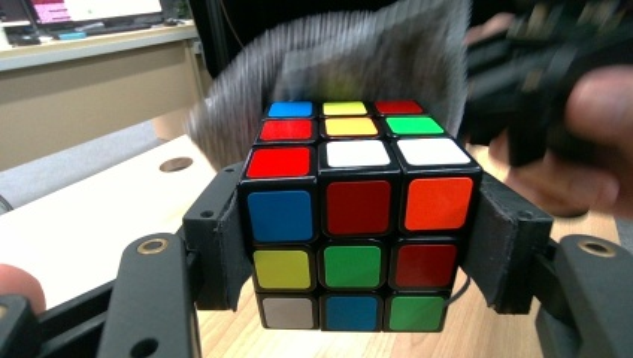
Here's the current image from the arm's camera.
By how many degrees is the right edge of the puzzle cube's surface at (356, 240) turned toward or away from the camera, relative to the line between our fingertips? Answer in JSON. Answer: {"direction": "toward", "degrees": 3}
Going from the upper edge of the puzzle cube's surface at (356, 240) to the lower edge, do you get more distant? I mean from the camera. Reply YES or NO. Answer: YES
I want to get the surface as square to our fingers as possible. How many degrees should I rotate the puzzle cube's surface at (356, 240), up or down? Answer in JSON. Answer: {"turn": "up", "degrees": 6}
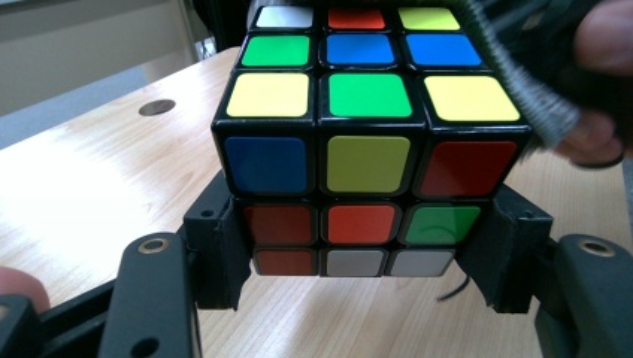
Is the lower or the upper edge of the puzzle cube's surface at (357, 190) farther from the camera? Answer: lower
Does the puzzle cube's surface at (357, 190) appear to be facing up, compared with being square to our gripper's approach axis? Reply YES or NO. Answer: NO
